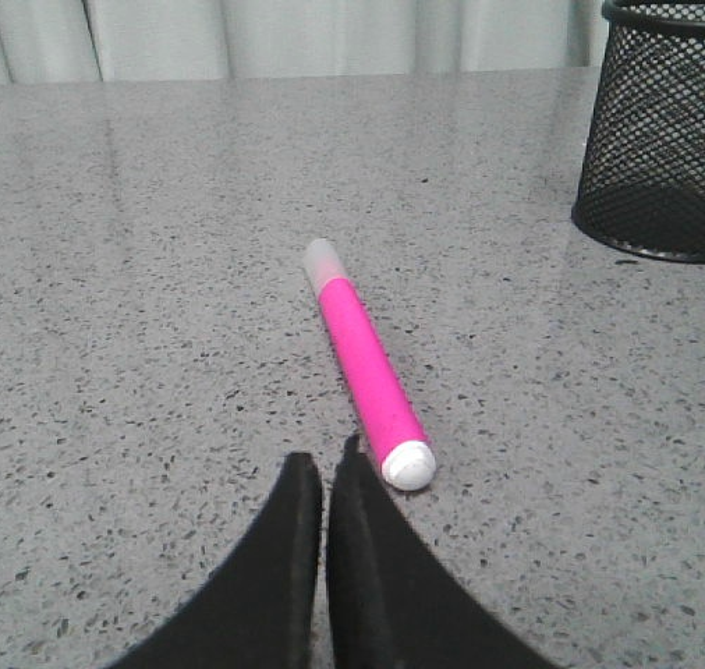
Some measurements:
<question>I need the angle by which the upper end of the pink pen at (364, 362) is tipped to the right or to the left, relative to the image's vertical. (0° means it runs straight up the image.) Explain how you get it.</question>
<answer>Ends: upper (311, 241); lower (419, 488)
Result: 24 degrees left</answer>
